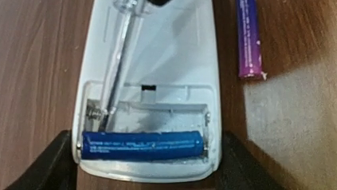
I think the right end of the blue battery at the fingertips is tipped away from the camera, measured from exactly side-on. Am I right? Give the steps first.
Ends: right (203, 144); left (81, 145)
Axis, left to right (right, down, forward): x=0.97, y=0.00, z=0.23
Result: Yes.

